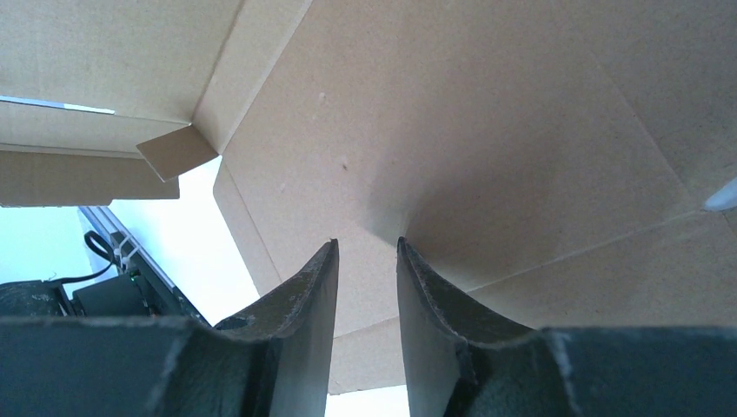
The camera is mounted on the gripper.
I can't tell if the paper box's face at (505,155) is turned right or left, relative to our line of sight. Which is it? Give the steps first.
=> Normal (right, down, forward): x=-0.67, y=0.26, z=-0.70
Result: Left
